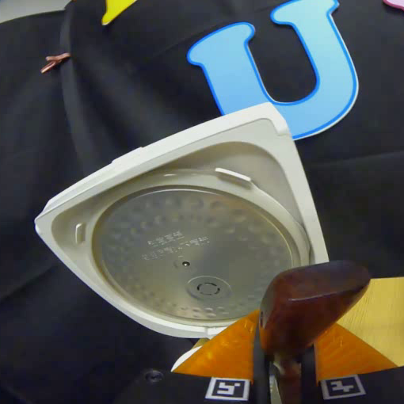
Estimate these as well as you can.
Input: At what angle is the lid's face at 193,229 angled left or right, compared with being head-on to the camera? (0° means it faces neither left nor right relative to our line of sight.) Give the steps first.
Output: Normal (right, down, forward): [-0.10, 0.50, -0.86]
Result: left by 8 degrees
